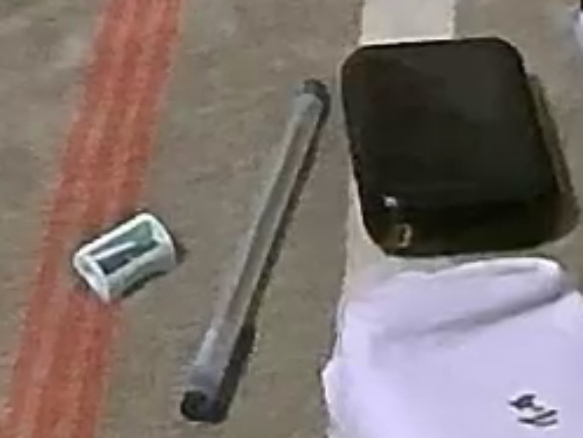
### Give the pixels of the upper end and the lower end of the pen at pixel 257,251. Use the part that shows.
320,80 and 193,422

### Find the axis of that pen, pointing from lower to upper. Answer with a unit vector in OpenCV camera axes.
x=0.26, y=-0.73, z=0.63

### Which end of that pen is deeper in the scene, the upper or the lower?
Upper

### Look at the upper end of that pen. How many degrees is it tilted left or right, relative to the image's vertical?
20 deg right

